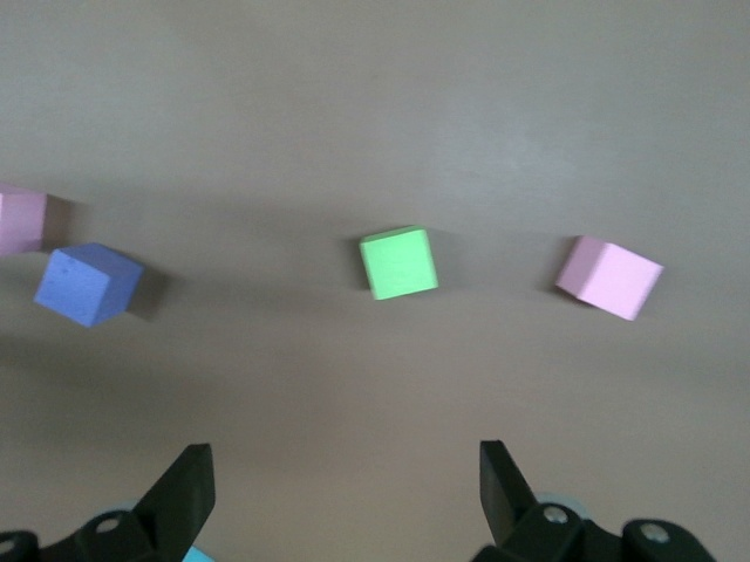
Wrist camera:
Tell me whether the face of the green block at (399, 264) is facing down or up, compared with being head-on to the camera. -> Down.
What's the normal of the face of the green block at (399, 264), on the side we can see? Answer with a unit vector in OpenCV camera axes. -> x=-0.02, y=0.22, z=-0.98
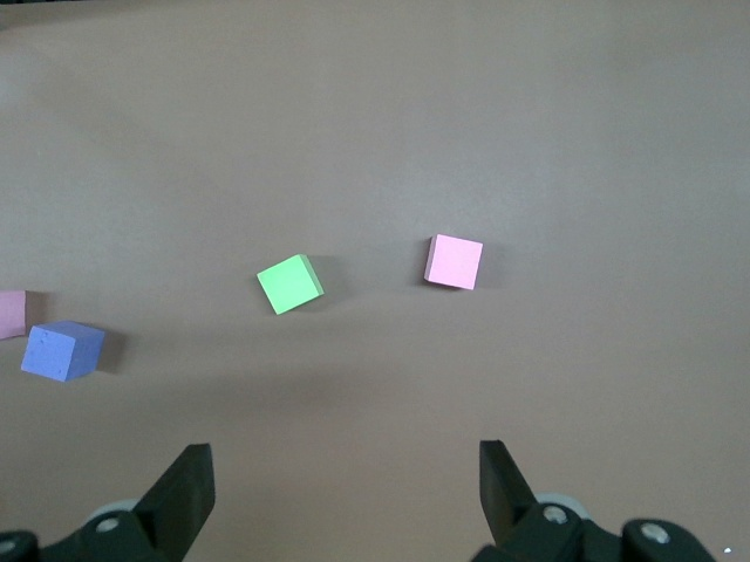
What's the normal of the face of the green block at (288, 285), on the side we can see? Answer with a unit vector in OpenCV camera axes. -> x=-0.02, y=0.07, z=-1.00
